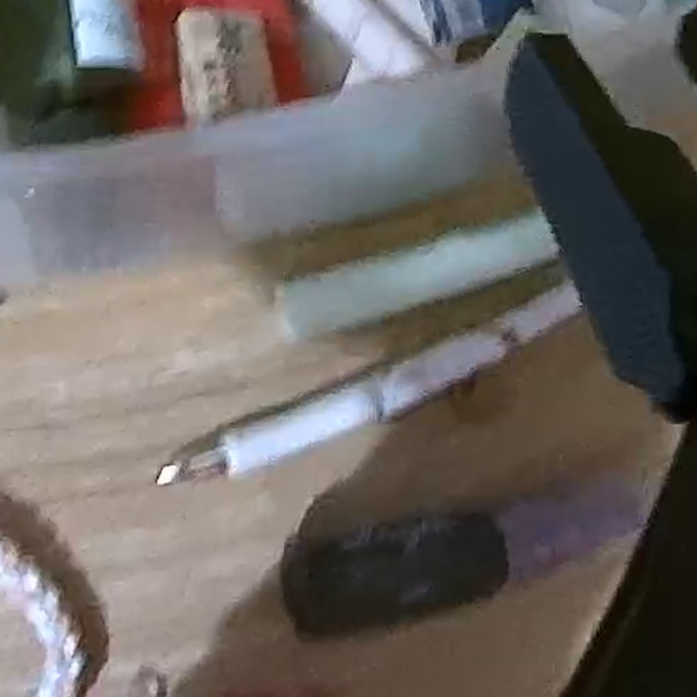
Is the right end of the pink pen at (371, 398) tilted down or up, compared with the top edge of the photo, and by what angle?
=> 23 deg up
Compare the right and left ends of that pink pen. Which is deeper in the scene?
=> The right end
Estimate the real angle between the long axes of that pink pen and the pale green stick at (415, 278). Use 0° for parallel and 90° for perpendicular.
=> 6 deg
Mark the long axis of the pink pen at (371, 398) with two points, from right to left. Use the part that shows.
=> (577, 295) and (154, 477)
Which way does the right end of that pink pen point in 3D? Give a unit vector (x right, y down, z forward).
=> x=0.88, y=-0.37, z=0.30
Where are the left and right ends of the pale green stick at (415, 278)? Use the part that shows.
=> (277, 317) and (550, 230)
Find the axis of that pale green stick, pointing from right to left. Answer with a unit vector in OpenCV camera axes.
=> x=-0.92, y=0.28, z=-0.27
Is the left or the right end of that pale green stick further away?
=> The right end
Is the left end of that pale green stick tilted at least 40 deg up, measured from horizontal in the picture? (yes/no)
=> No
